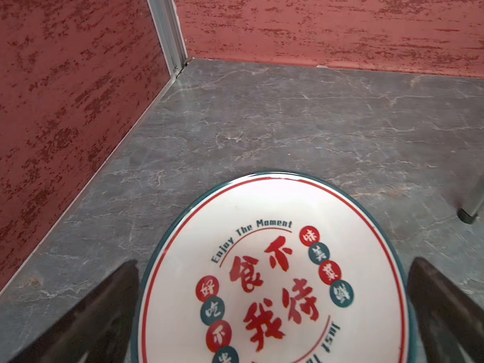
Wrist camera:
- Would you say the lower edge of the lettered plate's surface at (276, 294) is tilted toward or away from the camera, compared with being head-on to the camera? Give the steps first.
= Normal (right, down, forward): [-0.12, -0.62, -0.78]
Result: toward
